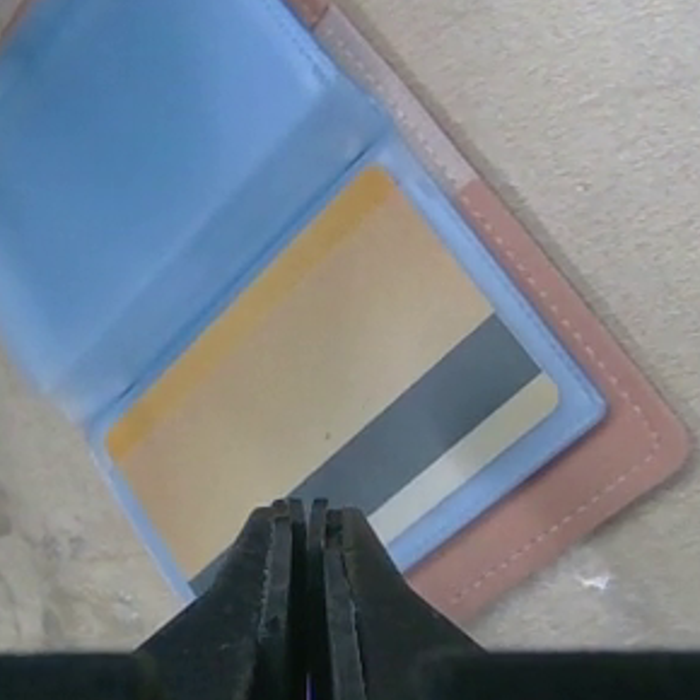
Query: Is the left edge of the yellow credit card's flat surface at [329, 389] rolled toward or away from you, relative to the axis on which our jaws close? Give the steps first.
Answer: Normal (right, down, forward): [-0.47, 0.08, -0.88]
Line between the fingertips: [1.00, -0.01, 0.04]
Result: away from me
